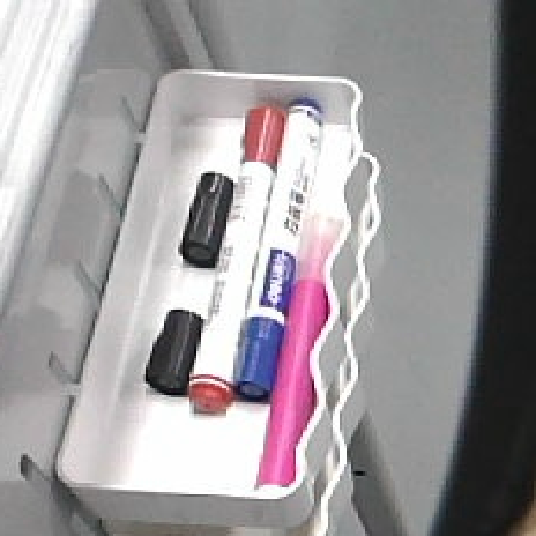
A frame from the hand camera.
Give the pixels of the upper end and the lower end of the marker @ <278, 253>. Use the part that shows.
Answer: <309, 100> and <248, 399>
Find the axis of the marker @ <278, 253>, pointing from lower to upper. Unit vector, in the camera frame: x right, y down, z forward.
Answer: x=0.18, y=-0.76, z=0.63
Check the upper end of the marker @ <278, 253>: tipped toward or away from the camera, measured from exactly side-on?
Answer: Away
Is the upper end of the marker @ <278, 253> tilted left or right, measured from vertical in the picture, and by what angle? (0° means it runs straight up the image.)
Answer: 11 degrees right
